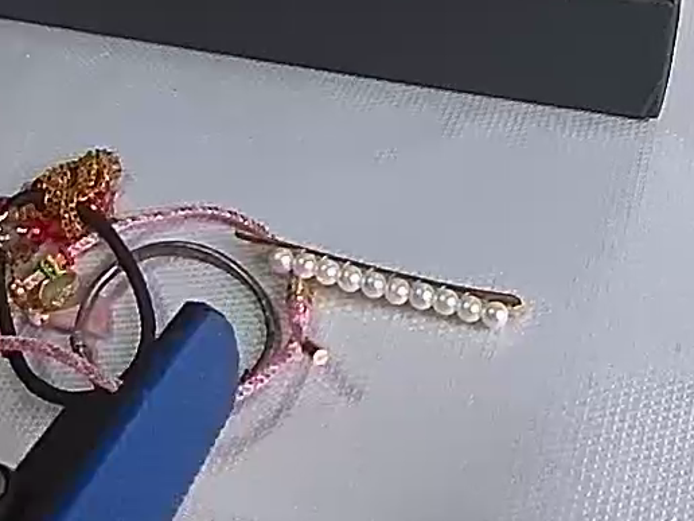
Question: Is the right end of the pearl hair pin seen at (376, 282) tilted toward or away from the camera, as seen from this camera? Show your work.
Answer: Ends: right (522, 317); left (232, 241)
Axis, left to right (right, down, forward): x=0.94, y=0.24, z=-0.23
Result: toward the camera

